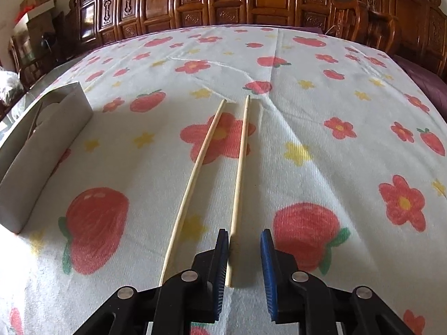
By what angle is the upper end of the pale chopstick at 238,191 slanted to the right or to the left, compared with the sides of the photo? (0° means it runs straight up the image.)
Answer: 6 deg to the right.
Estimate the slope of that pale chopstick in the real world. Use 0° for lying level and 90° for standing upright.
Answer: 1 deg.
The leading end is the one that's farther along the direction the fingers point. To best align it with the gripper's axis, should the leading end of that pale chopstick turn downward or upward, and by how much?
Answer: Turn it 42 deg downward.
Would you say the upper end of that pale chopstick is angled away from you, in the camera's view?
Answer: Yes.
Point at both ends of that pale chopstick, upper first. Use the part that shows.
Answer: 248,95 and 229,286
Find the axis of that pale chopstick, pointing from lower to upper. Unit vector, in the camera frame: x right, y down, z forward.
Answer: x=0.13, y=-0.79, z=0.61
